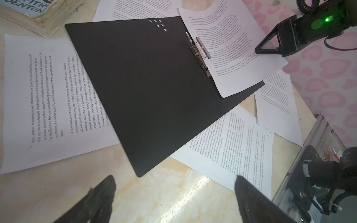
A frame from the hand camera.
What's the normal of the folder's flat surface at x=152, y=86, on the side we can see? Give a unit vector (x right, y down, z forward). (0.39, -0.33, -0.86)
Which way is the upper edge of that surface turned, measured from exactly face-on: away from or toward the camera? away from the camera
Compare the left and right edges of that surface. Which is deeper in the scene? the right edge
